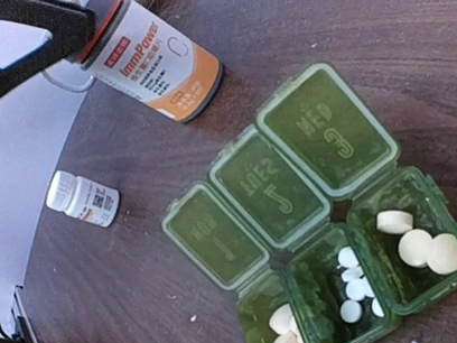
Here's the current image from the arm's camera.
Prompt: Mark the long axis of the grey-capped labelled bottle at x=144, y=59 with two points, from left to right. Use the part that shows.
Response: x=80, y=14 and x=207, y=103

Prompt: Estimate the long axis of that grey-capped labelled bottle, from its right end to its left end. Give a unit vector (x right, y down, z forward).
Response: [-0.70, -0.42, -0.57]

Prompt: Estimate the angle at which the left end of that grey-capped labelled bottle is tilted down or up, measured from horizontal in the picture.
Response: 35 degrees up

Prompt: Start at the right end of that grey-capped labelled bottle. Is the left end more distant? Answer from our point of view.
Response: no

